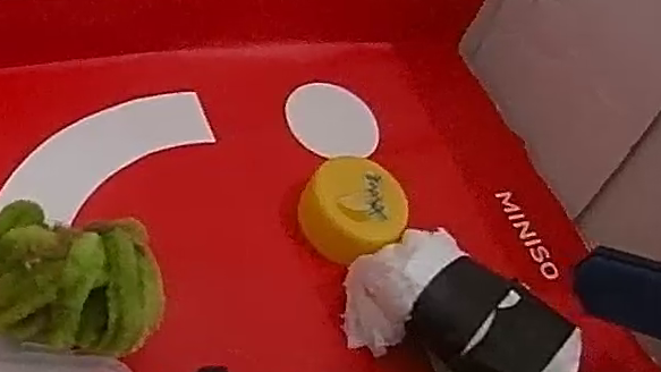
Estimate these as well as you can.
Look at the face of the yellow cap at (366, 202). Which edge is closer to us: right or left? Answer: left
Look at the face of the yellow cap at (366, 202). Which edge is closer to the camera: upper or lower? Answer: lower
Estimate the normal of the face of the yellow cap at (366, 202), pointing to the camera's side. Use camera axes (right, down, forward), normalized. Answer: (0.34, -0.61, -0.71)
